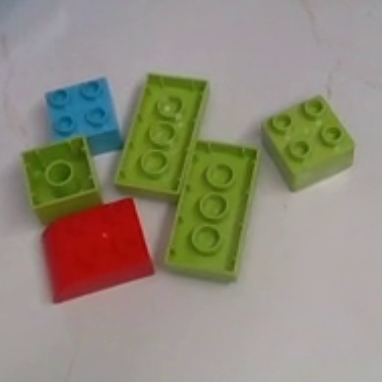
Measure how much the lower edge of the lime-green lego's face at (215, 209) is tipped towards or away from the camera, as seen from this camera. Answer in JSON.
{"direction": "towards", "degrees": 27}
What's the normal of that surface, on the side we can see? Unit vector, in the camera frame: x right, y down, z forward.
x=-0.11, y=-0.47, z=-0.88
